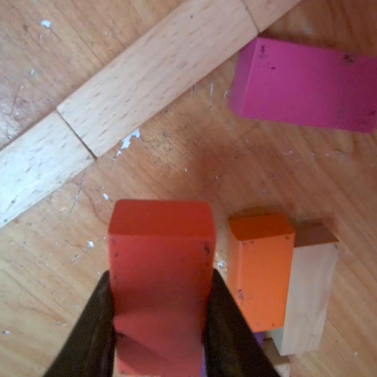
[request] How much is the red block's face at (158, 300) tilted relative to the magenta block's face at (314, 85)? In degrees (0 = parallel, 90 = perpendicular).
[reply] 8 deg
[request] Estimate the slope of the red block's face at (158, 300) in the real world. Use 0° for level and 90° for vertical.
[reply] 8 deg
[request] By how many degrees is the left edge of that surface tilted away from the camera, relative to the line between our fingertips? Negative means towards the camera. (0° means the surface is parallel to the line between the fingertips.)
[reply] 2
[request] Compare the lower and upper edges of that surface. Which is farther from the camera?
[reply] lower
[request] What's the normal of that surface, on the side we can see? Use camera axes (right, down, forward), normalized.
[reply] x=0.04, y=0.48, z=-0.88
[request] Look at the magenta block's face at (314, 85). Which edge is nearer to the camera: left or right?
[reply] left
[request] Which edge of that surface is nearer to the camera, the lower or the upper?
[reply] upper
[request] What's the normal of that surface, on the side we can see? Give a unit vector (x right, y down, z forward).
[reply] x=0.18, y=0.50, z=-0.84
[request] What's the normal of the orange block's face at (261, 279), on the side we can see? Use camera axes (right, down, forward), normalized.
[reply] x=0.21, y=0.50, z=-0.84
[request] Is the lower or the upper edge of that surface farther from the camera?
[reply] lower
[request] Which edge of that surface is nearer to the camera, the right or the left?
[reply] left
